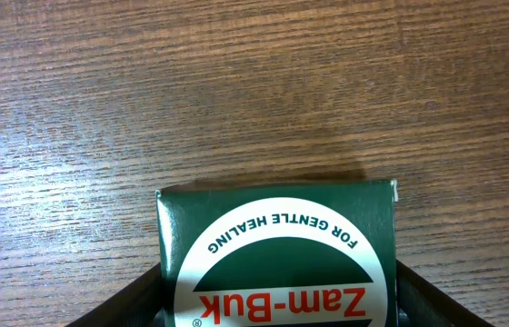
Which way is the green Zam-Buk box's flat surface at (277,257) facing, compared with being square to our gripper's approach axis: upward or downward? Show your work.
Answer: Normal (right, down, forward): (-0.07, -0.01, -1.00)
Fingers: (0.11, -0.42, 0.90)
Result: up
